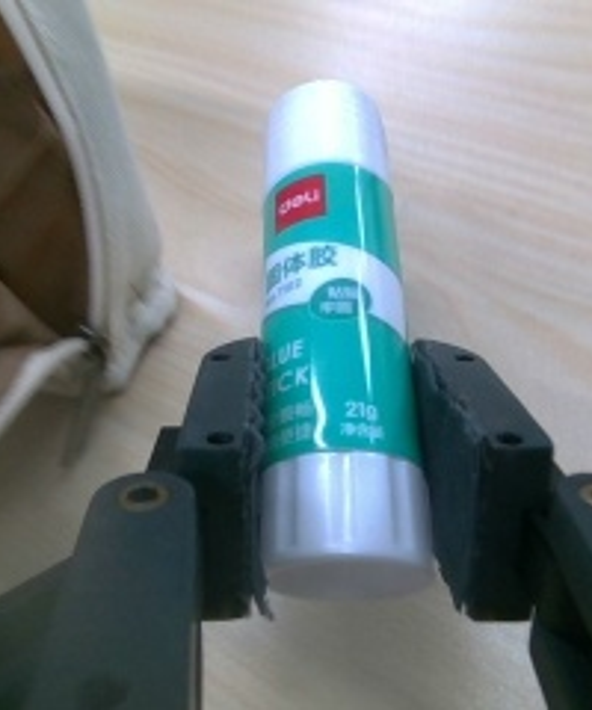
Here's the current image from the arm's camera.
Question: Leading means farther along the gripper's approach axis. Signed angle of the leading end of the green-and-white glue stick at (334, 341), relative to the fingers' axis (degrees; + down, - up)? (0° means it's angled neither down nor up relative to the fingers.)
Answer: -40

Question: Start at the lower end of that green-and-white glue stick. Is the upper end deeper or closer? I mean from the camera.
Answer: deeper

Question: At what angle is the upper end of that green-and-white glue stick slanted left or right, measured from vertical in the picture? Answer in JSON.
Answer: {"direction": "left", "degrees": 4}

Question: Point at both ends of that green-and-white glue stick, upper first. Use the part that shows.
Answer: (315, 81) and (352, 597)

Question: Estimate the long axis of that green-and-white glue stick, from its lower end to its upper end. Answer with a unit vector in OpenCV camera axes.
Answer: (-0.03, -0.85, 0.53)

